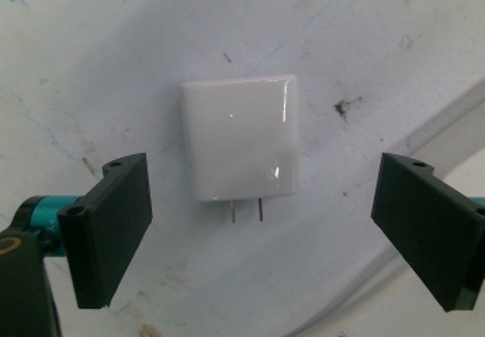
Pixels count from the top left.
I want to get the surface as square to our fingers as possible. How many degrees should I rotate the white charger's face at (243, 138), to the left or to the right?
0°.
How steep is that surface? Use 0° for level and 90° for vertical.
1°.
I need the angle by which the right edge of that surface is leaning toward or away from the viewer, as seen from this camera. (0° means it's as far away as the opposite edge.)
Away by 1°.
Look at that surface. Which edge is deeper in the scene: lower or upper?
Lower.
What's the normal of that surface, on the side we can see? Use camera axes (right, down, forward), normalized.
[0.02, 0.26, -0.97]
